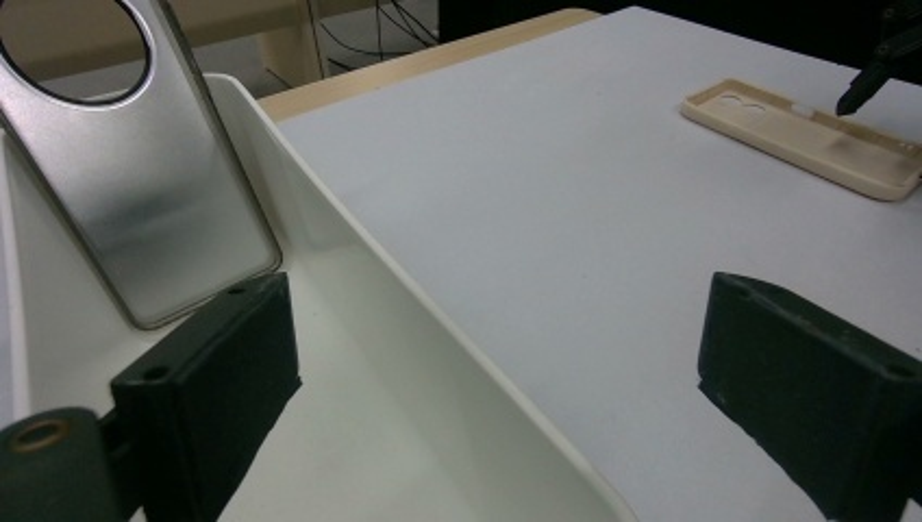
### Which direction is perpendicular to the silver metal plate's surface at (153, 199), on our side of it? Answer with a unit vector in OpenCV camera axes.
[0.59, 0.20, -0.78]

